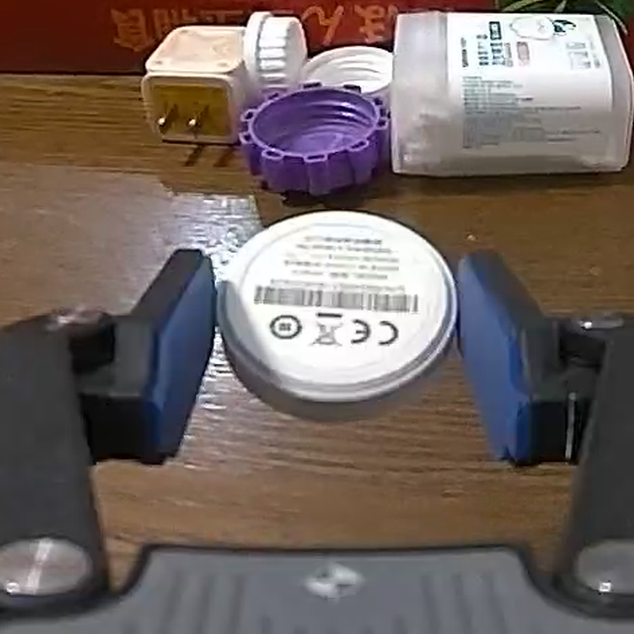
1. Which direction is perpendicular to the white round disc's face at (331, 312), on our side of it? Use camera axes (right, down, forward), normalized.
(-0.07, -0.65, -0.75)
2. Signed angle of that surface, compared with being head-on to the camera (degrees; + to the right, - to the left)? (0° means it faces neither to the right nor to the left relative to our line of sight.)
-4
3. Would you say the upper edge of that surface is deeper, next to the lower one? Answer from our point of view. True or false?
True.
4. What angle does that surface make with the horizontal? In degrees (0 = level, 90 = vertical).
8°.
